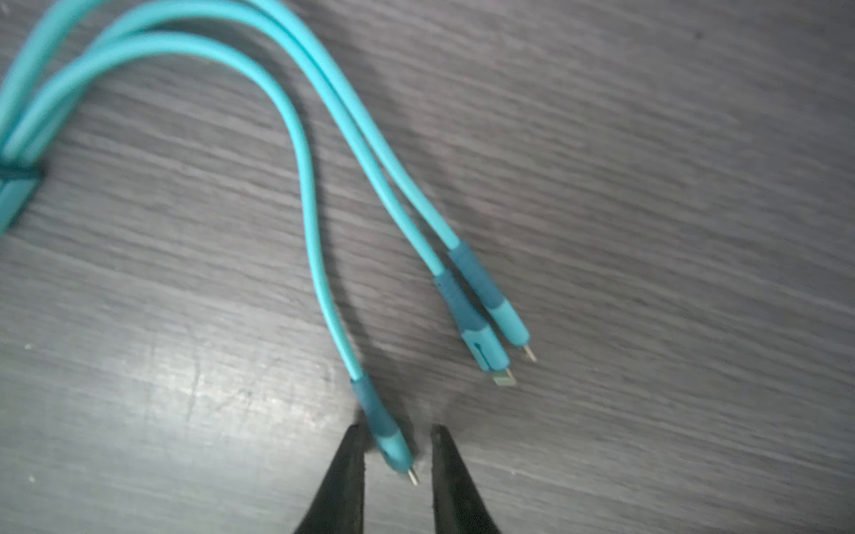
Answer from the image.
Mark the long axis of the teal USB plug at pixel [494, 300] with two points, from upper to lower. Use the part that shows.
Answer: [456, 245] and [536, 360]
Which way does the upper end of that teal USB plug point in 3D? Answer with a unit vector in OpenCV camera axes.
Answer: x=-0.60, y=-0.78, z=-0.16
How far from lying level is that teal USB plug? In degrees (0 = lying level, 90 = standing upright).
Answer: 3 degrees
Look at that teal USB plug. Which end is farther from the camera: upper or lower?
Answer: Lower
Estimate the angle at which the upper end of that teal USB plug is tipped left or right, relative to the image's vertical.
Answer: Left by 35 degrees
